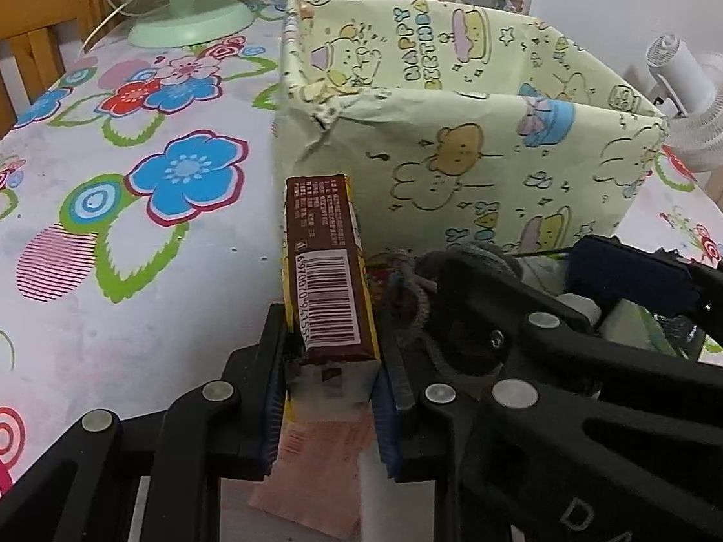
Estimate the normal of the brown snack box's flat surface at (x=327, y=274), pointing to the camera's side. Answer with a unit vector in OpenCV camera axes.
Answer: (0.02, -0.63, -0.78)
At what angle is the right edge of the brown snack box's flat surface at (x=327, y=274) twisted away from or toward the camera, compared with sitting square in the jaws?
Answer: 4 degrees toward the camera.
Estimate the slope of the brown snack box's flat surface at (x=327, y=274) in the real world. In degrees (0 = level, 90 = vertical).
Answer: 5 degrees.
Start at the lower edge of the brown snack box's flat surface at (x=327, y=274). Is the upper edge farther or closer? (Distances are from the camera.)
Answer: Farther.
